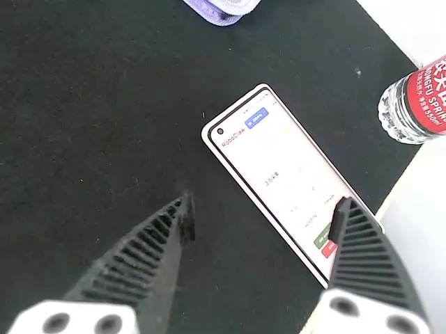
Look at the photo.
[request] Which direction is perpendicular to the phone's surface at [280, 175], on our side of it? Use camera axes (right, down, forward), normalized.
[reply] [0.31, -0.19, -0.93]
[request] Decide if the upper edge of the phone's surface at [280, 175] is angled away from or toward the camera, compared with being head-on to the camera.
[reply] away from the camera
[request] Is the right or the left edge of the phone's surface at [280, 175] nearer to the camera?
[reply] the left edge
